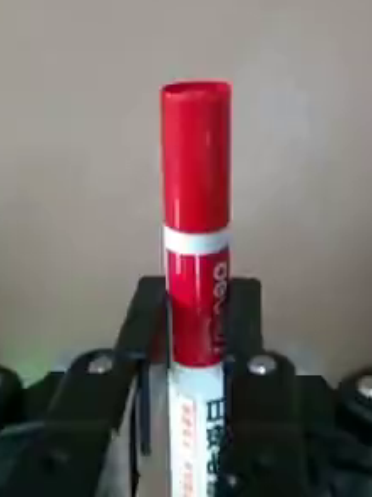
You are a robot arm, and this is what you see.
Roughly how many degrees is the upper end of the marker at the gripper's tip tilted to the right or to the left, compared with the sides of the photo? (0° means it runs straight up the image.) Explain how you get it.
Ends: upper (197, 81); lower (193, 496)
Result: To the right by 1°.

